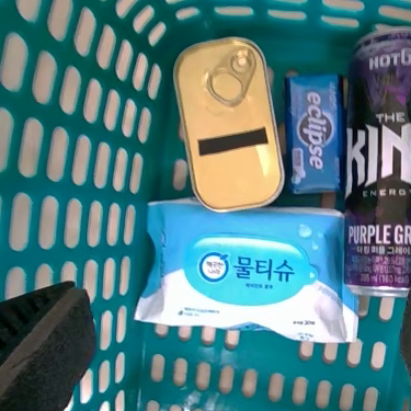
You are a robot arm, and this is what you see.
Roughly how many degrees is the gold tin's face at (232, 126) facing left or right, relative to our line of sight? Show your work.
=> Normal (right, down, forward): (-0.20, -0.04, -0.98)
Result: left by 8°
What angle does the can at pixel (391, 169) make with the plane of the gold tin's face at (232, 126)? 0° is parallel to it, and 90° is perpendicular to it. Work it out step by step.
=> Ends: upper (391, 28); lower (390, 296)
Axis, lower to upper (right, down, forward): (0.02, -0.99, 0.12)
Other normal: (-0.20, -0.04, -0.98)
Result: 4°
